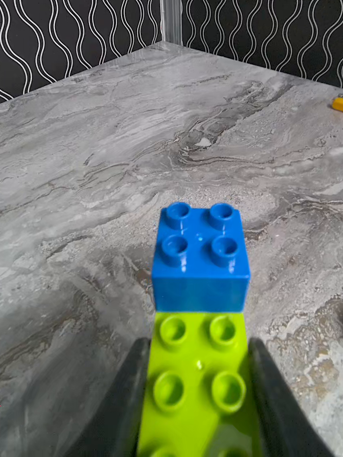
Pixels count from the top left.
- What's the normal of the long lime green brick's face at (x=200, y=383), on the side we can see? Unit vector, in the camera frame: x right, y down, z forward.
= (-0.02, -0.76, -0.65)
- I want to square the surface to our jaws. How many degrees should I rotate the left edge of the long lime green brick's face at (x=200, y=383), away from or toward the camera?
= Turn it away from the camera by 3 degrees.
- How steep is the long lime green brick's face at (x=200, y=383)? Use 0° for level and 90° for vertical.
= 8 degrees.
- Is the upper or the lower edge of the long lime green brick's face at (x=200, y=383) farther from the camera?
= The upper edge.
